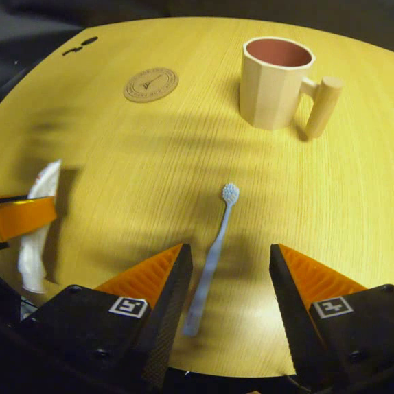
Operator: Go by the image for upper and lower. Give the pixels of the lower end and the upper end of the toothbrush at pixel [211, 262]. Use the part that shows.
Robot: [186, 336] and [235, 183]
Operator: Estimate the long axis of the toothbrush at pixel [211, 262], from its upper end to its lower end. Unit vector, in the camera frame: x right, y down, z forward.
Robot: x=-0.30, y=0.92, z=-0.25
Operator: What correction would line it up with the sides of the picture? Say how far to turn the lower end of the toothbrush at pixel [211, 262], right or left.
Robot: turn it 18 deg right
